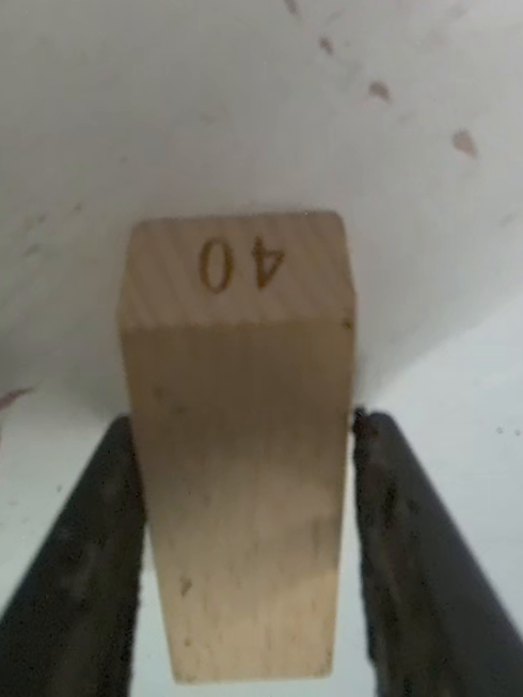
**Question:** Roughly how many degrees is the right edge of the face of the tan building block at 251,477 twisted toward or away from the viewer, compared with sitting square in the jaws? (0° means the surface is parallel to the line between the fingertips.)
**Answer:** 0 deg

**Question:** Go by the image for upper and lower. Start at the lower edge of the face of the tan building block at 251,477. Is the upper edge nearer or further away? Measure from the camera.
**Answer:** nearer

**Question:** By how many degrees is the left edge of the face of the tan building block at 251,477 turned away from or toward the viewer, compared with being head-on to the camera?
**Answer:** 0 deg

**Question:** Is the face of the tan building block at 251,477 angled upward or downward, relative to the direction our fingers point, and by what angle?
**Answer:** downward by 1 deg

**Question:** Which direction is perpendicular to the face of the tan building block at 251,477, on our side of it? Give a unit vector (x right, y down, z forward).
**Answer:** (0.01, 0.75, -0.66)

